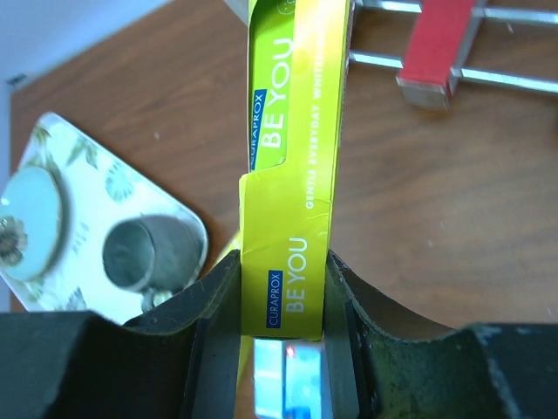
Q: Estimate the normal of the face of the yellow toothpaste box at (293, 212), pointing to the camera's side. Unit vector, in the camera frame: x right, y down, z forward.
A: x=-0.06, y=0.13, z=-0.99
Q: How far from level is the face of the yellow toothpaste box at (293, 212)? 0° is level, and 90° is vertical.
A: 26 degrees
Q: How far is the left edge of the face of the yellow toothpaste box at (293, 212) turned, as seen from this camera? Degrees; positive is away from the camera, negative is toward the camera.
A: 1
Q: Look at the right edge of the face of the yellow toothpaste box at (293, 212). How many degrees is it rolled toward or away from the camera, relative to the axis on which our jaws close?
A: toward the camera by 2 degrees
